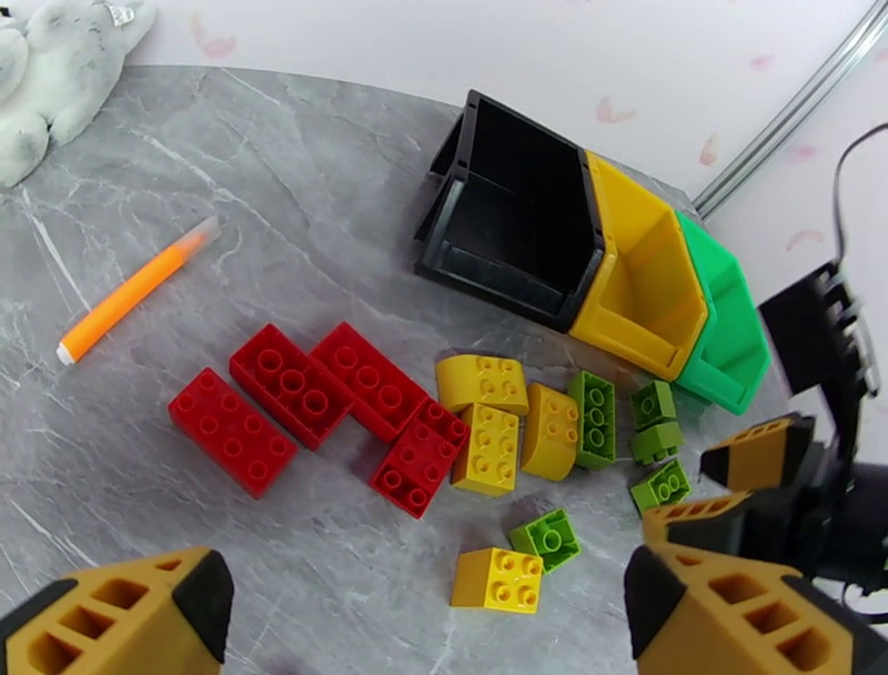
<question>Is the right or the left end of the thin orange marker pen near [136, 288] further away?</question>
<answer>Right.</answer>
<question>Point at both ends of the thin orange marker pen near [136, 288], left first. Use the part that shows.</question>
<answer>[60, 360] and [220, 222]</answer>
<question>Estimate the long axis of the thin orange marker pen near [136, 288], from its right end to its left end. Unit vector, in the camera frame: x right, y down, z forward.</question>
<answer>x=-0.44, y=0.62, z=-0.64</answer>
